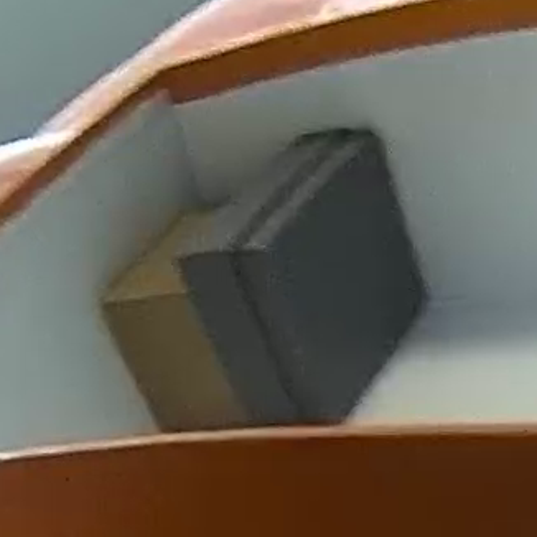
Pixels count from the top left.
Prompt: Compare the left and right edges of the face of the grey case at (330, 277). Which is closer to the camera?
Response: left

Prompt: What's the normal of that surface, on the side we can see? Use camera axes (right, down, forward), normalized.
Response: x=0.75, y=-0.04, z=-0.66

